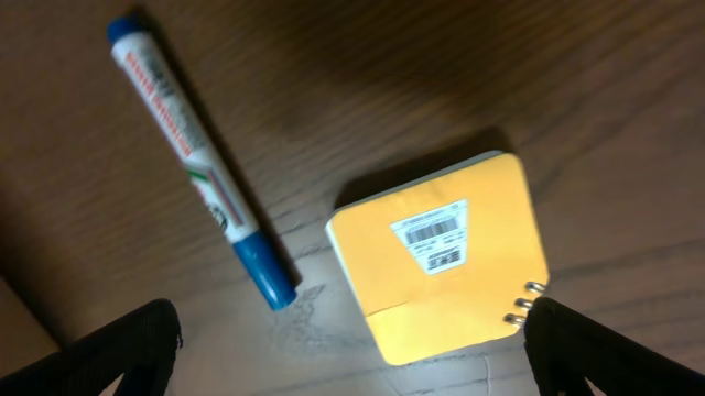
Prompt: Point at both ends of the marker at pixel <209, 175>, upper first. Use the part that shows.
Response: <118, 18> and <286, 306>

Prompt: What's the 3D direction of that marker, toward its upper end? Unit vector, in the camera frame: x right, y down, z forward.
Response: x=-0.43, y=-0.87, z=-0.22

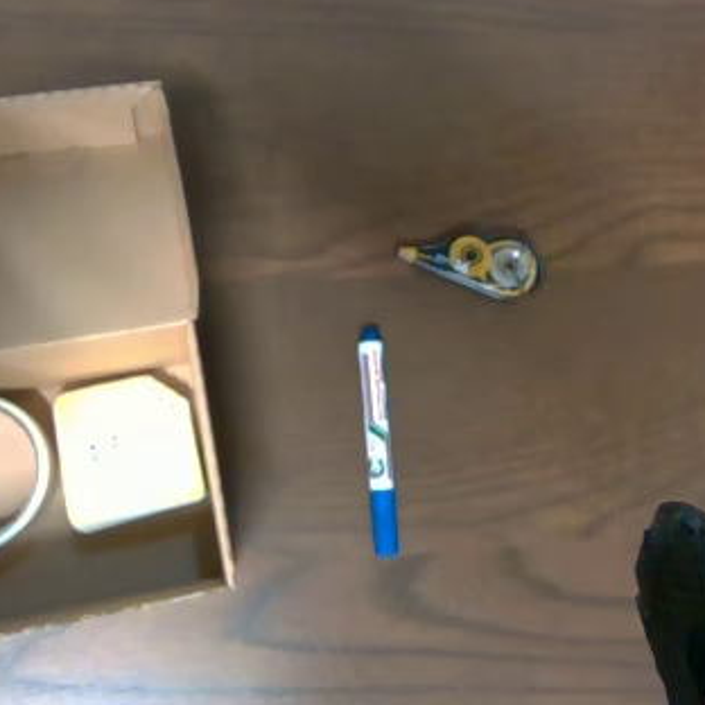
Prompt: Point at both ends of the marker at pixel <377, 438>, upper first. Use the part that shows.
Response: <368, 326> and <387, 557>

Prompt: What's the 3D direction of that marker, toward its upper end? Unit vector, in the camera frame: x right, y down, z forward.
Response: x=-0.07, y=-0.99, z=0.09

